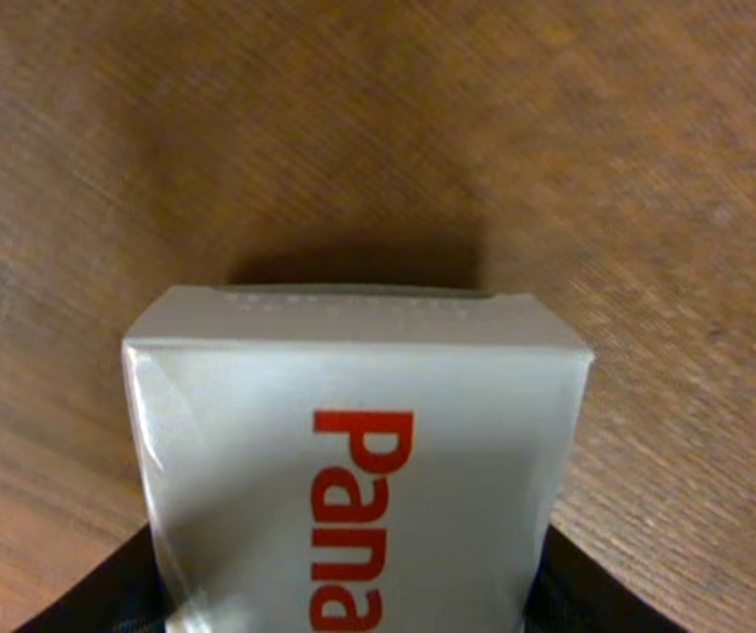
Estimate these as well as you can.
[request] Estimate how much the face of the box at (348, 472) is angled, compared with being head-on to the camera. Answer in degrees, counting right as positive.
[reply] 1
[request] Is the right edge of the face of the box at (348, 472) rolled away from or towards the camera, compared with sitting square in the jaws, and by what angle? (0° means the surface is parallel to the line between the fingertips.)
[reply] away from the camera by 1°
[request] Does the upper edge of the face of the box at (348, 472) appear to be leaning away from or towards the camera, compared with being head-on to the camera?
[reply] towards the camera
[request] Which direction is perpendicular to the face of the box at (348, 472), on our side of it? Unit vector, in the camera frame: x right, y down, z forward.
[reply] x=0.06, y=0.33, z=-0.94
